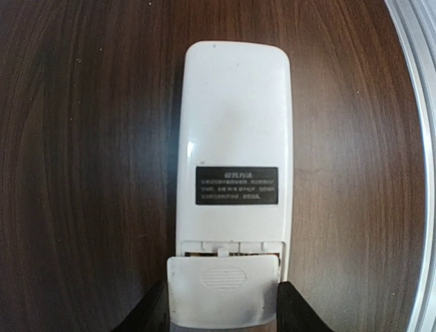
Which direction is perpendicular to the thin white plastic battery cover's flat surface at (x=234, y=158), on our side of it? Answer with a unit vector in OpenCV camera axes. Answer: [0.01, -0.08, -1.00]
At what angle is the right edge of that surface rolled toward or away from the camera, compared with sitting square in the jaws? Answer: 2° away
